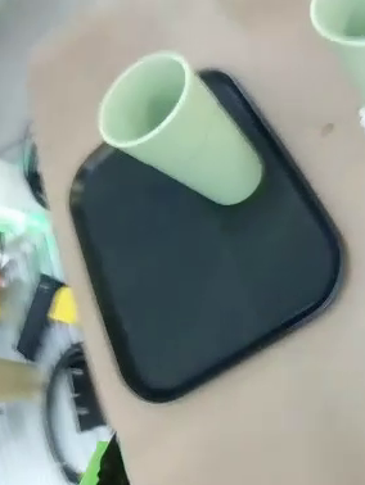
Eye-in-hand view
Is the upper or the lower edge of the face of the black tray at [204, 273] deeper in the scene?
Upper
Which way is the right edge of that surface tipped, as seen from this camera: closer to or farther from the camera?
Closer
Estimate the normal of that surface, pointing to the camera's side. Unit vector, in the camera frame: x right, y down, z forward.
(-0.55, -0.30, -0.78)
